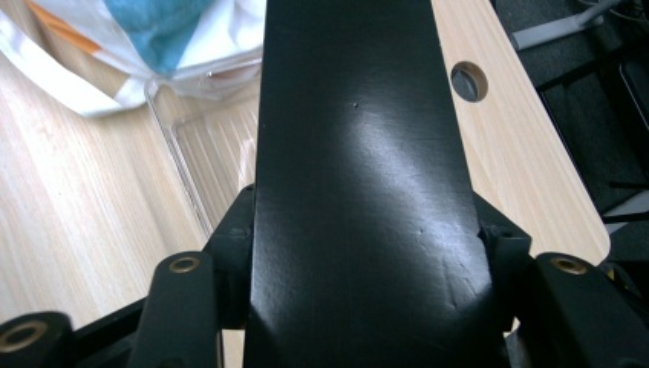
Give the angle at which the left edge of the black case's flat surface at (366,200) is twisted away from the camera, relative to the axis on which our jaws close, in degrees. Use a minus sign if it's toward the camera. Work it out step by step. Normal (right, down, forward): x=0.01, y=-0.37, z=-0.93
Line between the fingertips: x=1.00, y=0.01, z=0.01
Result: 0
